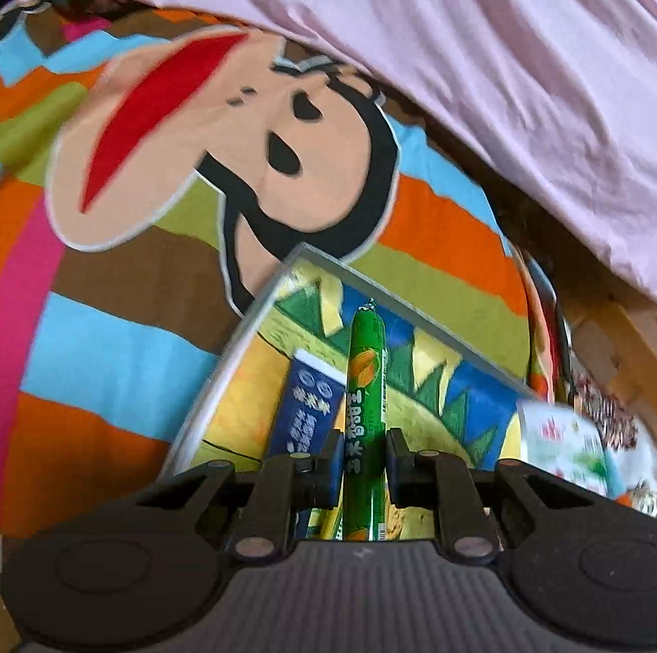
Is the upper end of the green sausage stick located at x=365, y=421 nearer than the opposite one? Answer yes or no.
No.
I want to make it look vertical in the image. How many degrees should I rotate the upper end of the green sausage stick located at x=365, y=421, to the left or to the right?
0°.
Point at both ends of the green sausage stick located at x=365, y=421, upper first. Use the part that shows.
x=366, y=302 and x=365, y=541
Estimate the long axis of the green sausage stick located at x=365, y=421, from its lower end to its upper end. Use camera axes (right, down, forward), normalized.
[0.06, -0.84, 0.54]
